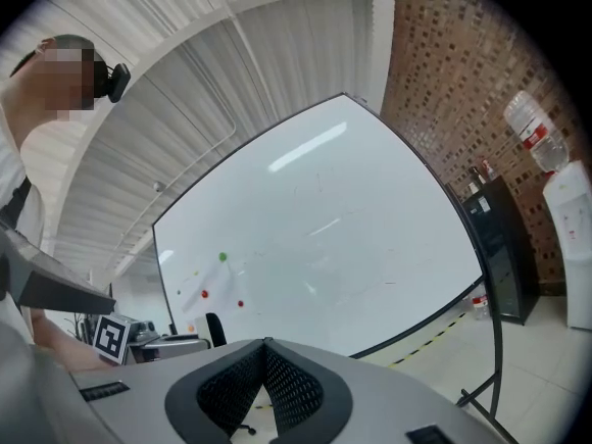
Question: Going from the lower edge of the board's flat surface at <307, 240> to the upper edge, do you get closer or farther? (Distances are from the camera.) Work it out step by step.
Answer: Normal (right, down, forward): [-0.19, -0.33, -0.93]
Result: Farther

